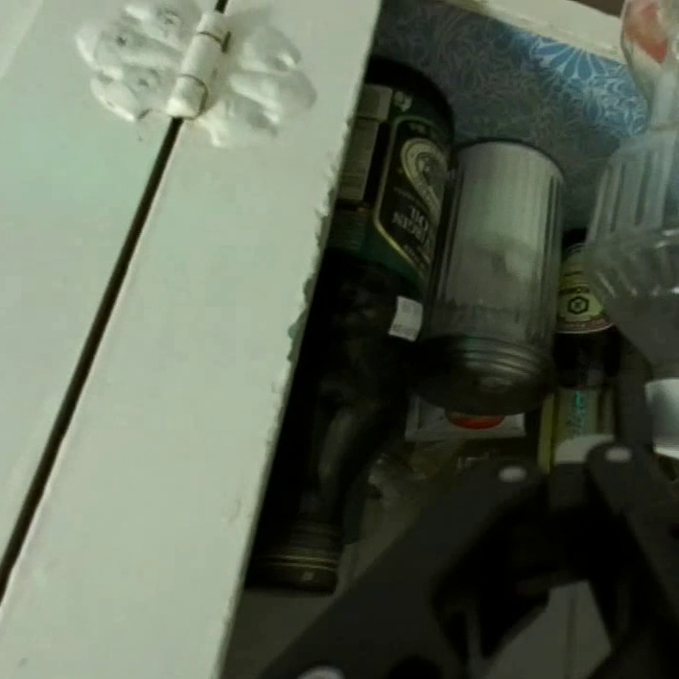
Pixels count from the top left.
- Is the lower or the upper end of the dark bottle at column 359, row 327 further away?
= Upper
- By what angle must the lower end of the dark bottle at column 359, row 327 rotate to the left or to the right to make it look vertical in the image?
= Turn it 15° right
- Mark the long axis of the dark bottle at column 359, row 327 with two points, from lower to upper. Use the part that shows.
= column 290, row 590 and column 426, row 74
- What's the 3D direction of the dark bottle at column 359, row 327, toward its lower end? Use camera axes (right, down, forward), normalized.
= (-0.24, 0.93, -0.27)
